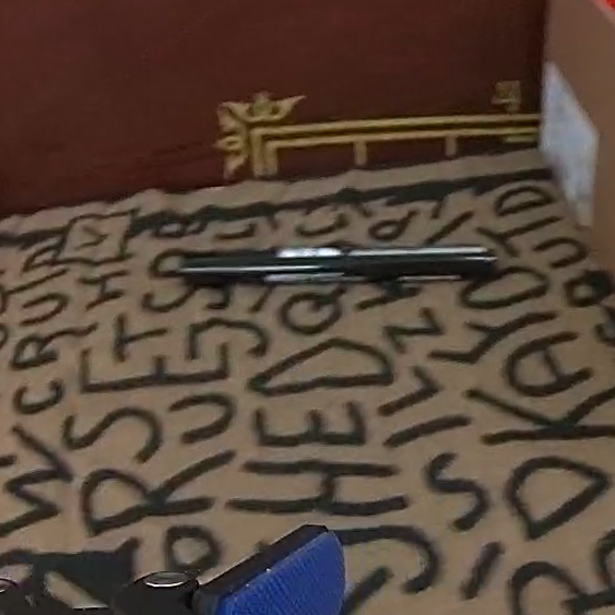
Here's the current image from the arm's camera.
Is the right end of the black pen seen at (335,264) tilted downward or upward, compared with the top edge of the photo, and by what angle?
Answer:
2 degrees upward
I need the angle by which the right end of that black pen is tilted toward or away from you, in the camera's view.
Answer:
7 degrees toward me
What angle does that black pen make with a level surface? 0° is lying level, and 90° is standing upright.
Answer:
0 degrees
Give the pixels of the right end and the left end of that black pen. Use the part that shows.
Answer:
(496,261) and (175,270)
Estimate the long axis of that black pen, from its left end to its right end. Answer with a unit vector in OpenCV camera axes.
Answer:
x=0.99, y=-0.02, z=-0.16
